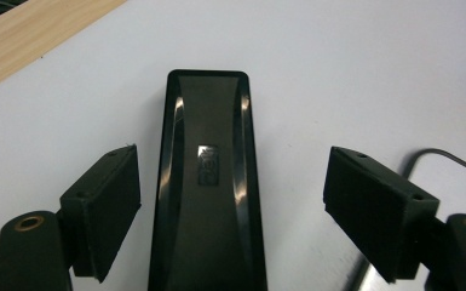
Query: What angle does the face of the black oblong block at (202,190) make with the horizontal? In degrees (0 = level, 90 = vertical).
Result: 1°.
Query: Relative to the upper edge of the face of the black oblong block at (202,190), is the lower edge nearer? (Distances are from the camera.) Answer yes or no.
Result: Yes.
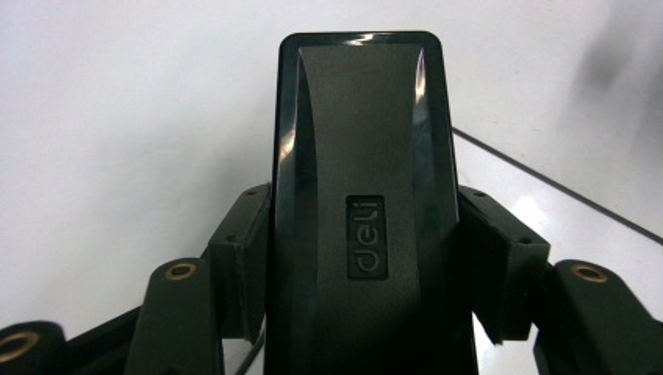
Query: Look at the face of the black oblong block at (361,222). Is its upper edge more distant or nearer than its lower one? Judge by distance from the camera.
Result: More distant.
